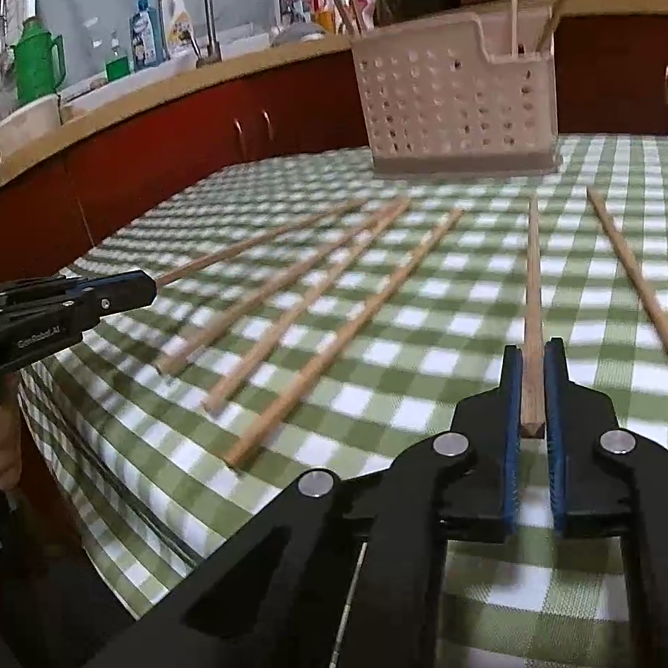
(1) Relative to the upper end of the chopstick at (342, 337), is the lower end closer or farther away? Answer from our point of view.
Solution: Closer.
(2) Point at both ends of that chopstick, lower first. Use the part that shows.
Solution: (231, 467) and (462, 211)
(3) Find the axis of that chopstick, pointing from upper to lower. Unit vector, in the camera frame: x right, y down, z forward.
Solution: [-0.58, 0.60, -0.56]
